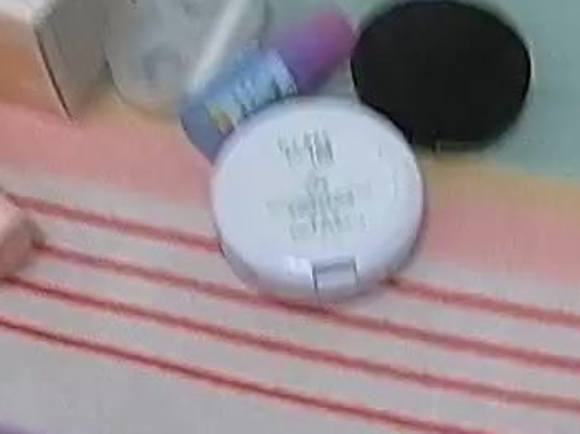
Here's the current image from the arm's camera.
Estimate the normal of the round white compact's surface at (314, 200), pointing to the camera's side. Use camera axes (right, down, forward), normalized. (-0.07, -0.44, -0.89)
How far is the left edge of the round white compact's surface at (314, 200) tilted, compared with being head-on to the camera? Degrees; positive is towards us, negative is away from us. -3
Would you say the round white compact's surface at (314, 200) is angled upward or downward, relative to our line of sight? up
